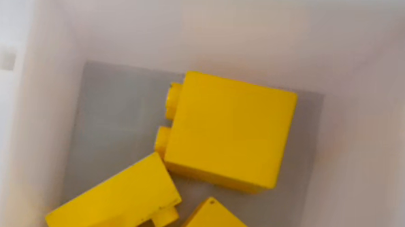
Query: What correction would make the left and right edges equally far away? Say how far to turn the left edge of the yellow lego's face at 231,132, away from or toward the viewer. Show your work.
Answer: Normal (right, down, forward): x=0.07, y=-0.22, z=-0.97
Result: turn it away from the viewer by 7°
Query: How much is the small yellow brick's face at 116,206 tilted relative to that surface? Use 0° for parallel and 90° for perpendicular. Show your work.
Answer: Normal (right, down, forward): x=0.06, y=-0.20, z=-0.98
Other normal: x=0.07, y=-0.22, z=-0.97
Result: 1°
